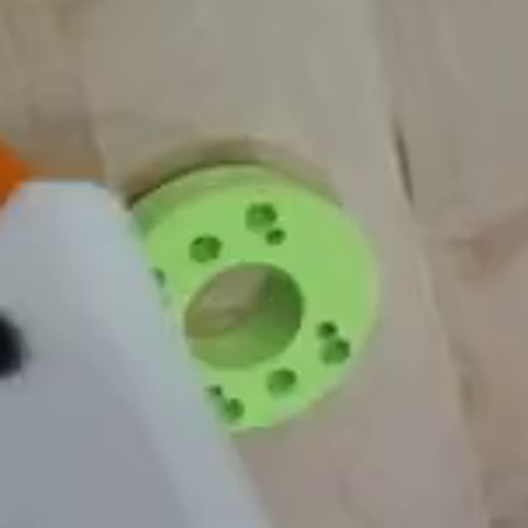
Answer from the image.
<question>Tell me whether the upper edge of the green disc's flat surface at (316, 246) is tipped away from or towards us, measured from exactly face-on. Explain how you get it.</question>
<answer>Normal (right, down, forward): (0.47, 0.45, -0.76)
Result: Towards us</answer>
